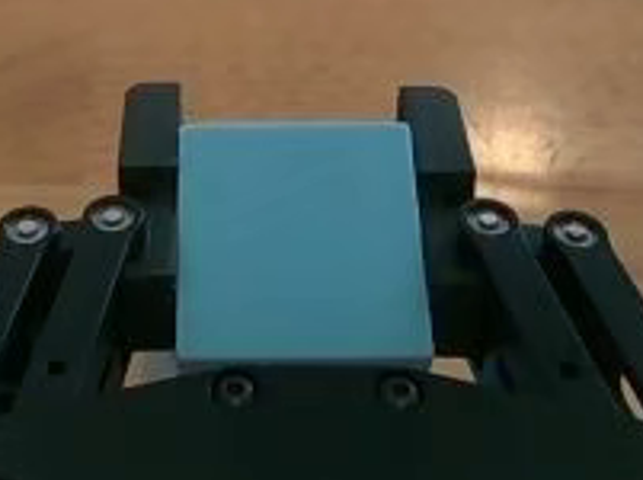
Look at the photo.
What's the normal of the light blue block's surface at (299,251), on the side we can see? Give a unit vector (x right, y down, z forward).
(0.04, -0.59, -0.81)
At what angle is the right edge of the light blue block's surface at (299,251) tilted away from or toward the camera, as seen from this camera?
2 degrees away from the camera
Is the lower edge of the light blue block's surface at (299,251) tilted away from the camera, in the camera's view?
No
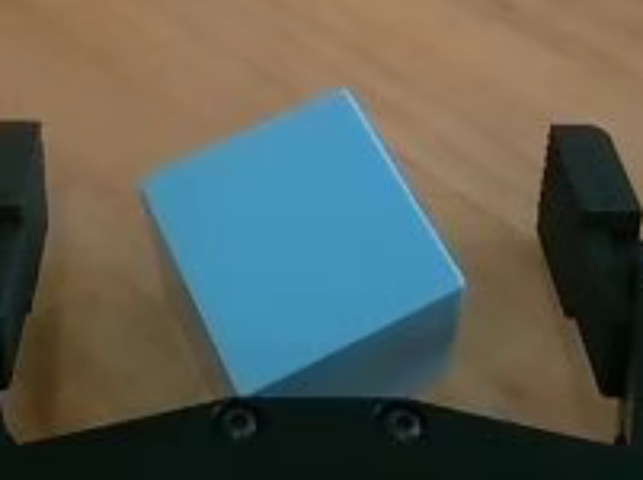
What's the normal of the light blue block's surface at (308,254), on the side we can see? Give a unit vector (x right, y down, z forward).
(-0.01, -0.39, -0.92)
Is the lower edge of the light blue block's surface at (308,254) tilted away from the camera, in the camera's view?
No
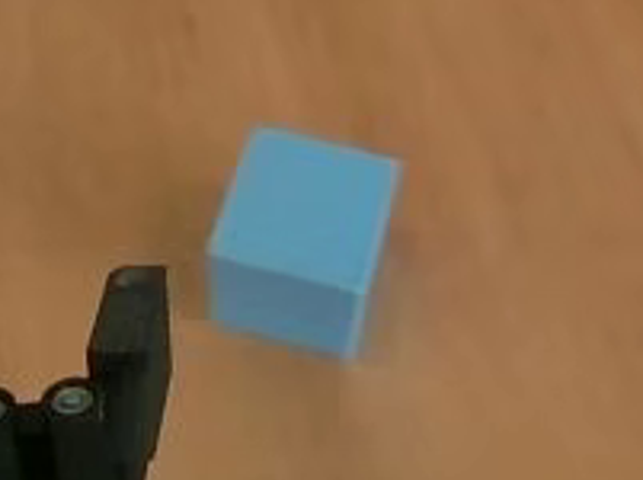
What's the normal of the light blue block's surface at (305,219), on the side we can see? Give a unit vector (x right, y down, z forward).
(0.05, -0.48, -0.87)
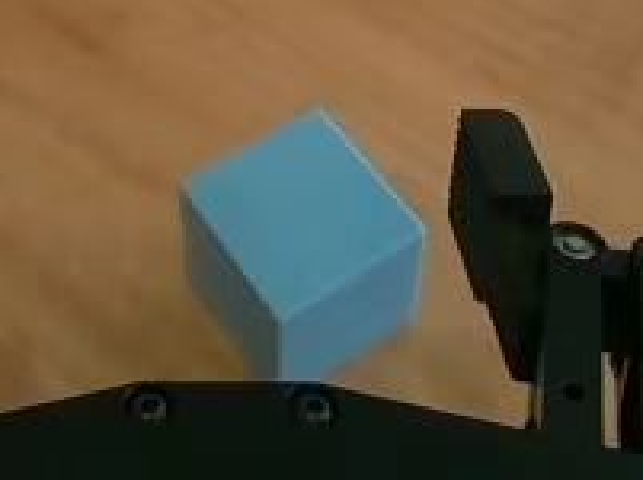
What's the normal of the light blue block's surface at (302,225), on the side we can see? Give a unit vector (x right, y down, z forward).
(0.04, -0.51, -0.86)
